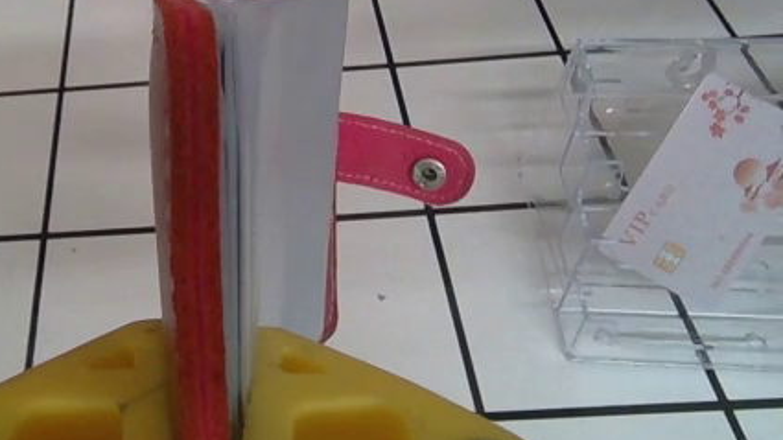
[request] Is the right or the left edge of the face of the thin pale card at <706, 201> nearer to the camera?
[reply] the left edge
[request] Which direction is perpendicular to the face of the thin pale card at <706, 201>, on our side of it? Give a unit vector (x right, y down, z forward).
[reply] [0.10, 0.20, -0.98]
